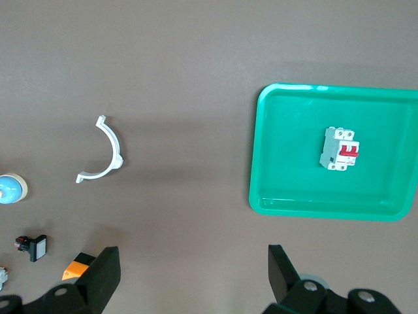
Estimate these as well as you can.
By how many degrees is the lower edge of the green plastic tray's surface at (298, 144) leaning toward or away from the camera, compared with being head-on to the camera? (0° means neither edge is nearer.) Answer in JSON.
{"direction": "away", "degrees": 11}
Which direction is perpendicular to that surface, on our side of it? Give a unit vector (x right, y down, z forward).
(-0.04, 0.23, -0.97)
